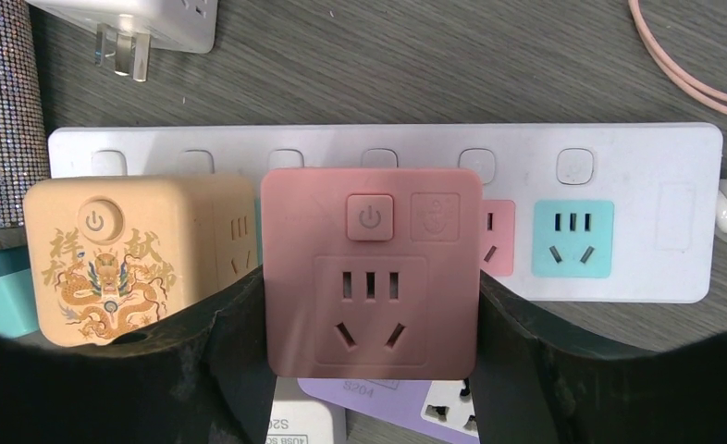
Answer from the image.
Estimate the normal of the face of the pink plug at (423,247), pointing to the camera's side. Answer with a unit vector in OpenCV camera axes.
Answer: [-0.08, 0.10, -0.99]
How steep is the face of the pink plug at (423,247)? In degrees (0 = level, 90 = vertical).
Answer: 2°
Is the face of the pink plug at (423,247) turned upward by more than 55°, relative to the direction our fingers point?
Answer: No
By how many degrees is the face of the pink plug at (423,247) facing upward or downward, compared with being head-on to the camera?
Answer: 10° down
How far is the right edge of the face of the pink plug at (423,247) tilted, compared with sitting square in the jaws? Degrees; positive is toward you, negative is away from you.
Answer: 2
